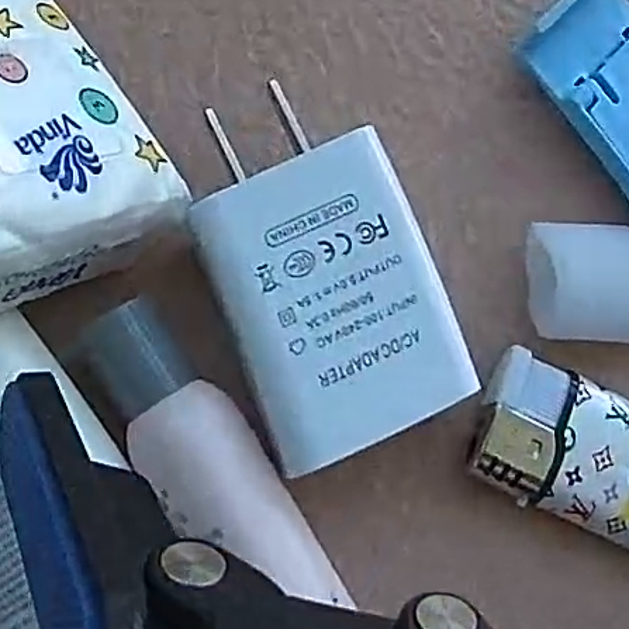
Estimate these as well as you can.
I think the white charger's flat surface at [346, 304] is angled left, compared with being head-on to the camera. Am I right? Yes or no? No
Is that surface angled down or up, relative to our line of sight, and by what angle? Up by 7°
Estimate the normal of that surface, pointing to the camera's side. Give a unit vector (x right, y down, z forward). [0.14, -0.12, -0.98]
